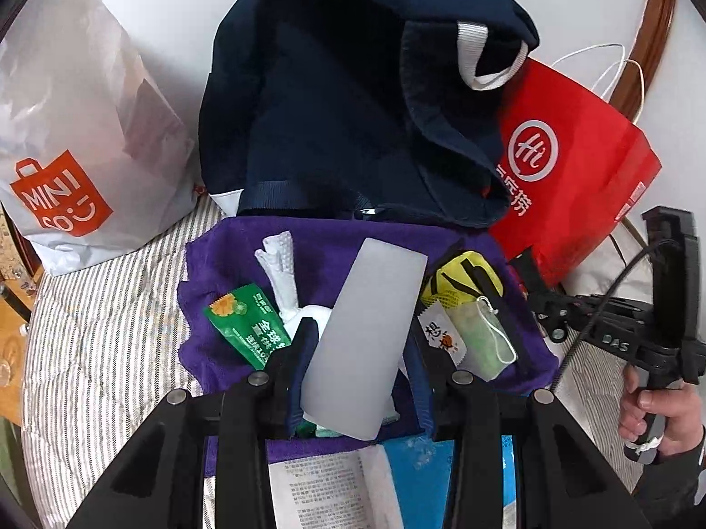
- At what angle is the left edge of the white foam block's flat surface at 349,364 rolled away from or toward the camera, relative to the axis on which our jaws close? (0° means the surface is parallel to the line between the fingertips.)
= Toward by 1°
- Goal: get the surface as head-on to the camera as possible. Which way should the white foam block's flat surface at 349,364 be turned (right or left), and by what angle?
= 0°
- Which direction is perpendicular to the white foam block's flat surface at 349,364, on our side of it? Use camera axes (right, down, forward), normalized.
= [0.02, -0.35, -0.94]
